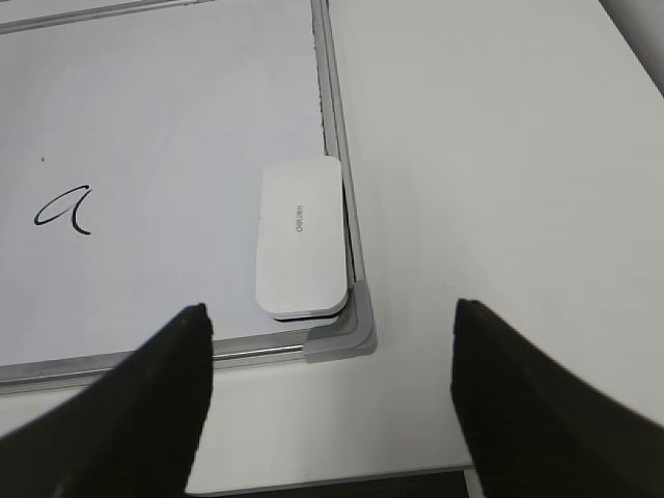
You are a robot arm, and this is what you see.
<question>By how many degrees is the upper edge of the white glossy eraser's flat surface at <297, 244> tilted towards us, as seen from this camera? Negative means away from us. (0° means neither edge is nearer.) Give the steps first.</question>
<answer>Normal (right, down, forward): [-0.10, -0.54, -0.83]
Result: -34</answer>
